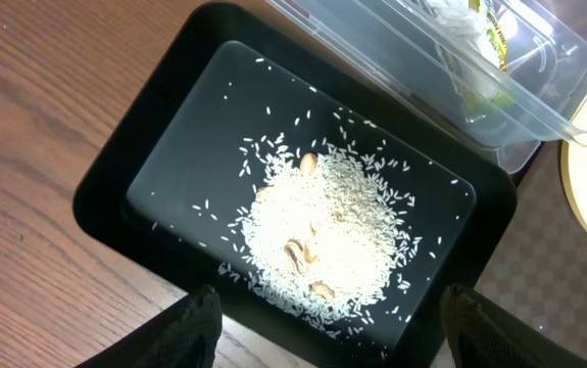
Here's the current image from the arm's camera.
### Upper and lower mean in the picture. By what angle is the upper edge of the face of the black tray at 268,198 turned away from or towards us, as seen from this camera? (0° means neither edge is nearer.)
0°.

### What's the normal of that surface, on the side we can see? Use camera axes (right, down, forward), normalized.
x=-0.04, y=-0.04, z=-1.00

